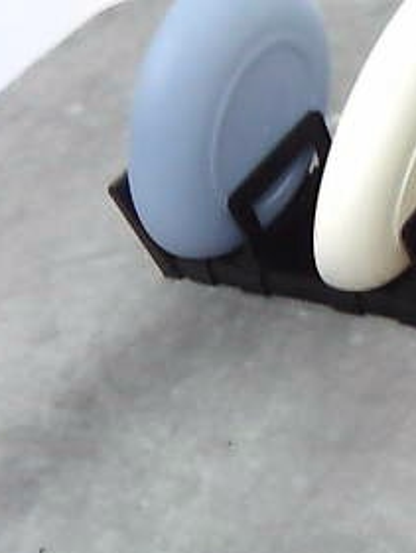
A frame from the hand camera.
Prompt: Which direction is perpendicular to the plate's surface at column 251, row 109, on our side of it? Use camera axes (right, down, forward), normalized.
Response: x=0.79, y=0.40, z=-0.46

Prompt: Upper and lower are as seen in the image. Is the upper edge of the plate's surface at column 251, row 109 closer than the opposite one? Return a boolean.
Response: True

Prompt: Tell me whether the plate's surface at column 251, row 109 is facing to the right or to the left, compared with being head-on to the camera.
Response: To the right.

